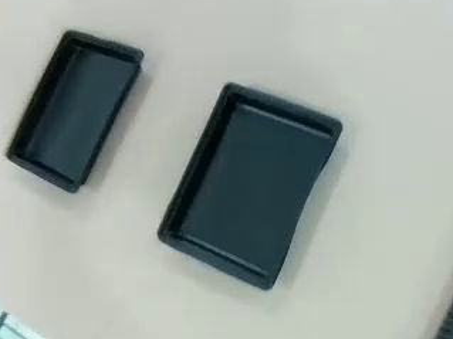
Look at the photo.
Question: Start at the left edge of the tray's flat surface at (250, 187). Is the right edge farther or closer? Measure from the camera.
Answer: closer

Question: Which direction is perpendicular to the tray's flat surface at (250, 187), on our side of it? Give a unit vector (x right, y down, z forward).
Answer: (-0.32, -0.21, -0.93)

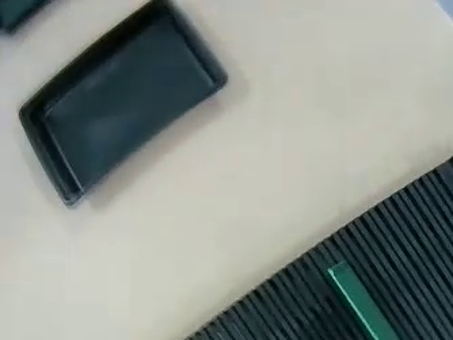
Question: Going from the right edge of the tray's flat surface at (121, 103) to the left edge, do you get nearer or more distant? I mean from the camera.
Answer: more distant

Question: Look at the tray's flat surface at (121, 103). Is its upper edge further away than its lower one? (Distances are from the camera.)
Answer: yes

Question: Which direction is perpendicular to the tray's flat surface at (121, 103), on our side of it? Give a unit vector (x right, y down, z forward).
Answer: (-0.18, -0.23, -0.96)

